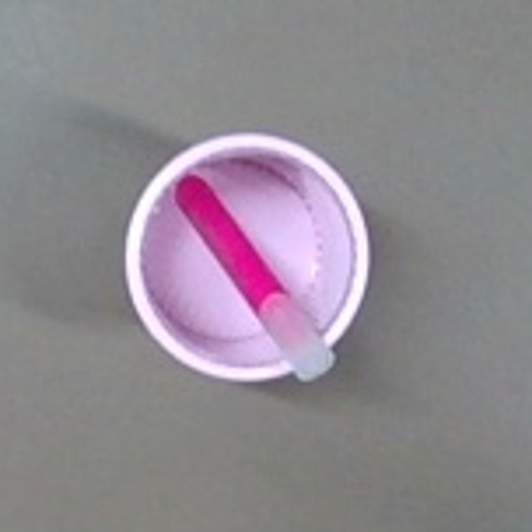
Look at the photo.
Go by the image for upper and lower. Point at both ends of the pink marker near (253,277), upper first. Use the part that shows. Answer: (181,178) and (323,373)
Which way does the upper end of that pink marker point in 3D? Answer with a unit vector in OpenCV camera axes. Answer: x=-0.41, y=-0.53, z=0.74
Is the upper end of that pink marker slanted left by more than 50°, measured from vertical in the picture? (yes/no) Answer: no
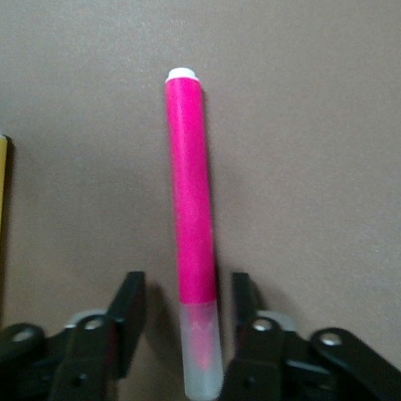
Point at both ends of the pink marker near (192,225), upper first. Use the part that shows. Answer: (179,68) and (206,400)
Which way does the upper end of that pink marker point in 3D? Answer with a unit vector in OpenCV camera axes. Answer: x=-0.09, y=-1.00, z=0.03
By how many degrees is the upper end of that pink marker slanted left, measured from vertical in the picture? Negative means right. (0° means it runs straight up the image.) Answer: 5
